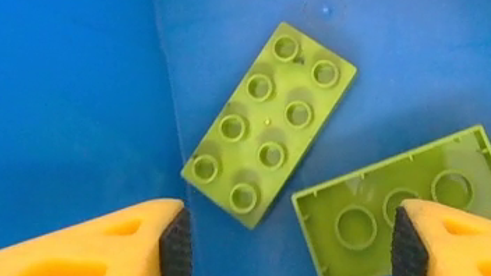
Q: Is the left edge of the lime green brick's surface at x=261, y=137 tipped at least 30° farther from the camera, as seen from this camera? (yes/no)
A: No.
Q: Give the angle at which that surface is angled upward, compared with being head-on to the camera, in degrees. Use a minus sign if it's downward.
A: 0
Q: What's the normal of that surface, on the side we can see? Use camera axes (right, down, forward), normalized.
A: [-0.26, 0.00, -0.97]
